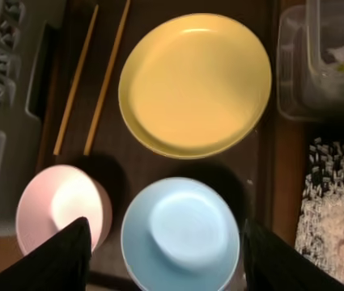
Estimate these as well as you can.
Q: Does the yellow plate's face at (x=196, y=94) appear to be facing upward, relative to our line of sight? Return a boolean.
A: true
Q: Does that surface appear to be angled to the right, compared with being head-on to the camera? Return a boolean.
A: false
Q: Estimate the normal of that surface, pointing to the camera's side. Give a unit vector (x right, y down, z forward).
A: [-0.25, -0.19, -0.95]
